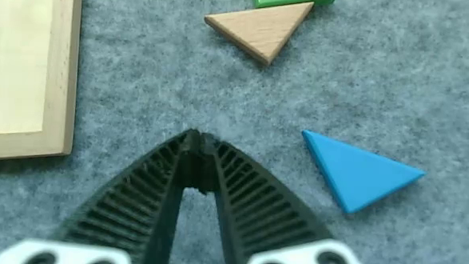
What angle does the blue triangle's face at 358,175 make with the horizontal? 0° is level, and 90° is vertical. 1 degree
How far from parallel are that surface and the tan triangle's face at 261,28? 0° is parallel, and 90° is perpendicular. 1 degree
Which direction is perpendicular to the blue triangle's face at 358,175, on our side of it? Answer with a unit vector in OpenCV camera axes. (0.01, -0.14, -0.99)
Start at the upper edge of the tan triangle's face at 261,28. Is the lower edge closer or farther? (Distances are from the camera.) closer
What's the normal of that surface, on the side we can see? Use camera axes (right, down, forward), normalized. (0.02, -0.13, -0.99)
